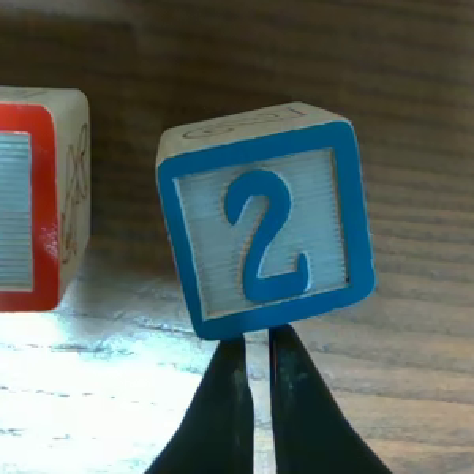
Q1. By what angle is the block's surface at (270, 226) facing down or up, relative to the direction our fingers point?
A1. up by 10 degrees

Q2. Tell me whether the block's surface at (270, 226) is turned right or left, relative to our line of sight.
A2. right

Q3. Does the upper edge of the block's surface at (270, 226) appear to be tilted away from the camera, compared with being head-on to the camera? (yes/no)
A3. no

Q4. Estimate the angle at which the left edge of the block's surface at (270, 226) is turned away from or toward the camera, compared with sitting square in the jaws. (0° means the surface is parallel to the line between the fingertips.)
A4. toward by 8 degrees

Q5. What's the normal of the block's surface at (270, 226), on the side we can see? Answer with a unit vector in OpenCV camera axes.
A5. (0.11, 0.34, -0.93)

